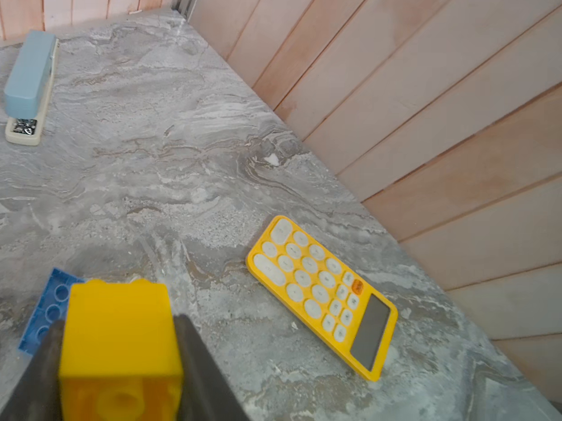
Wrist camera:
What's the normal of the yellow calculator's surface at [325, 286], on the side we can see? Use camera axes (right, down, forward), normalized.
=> [0.51, -0.46, -0.72]
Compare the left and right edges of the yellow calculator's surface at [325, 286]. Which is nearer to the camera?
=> the left edge
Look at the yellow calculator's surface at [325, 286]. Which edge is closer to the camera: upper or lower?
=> the lower edge
